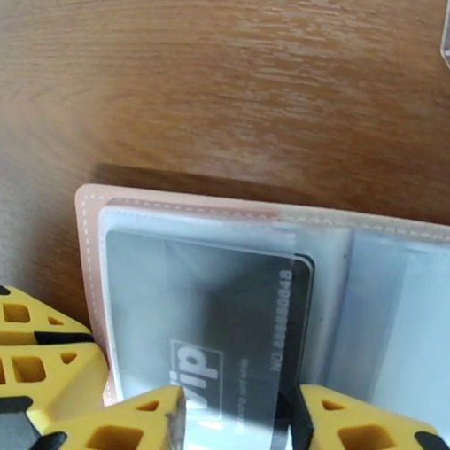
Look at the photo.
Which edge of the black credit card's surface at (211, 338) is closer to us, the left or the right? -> The right edge.
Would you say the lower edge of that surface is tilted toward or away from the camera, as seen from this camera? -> Away from the camera.
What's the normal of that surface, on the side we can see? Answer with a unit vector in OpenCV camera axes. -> x=-0.31, y=0.19, z=-0.93
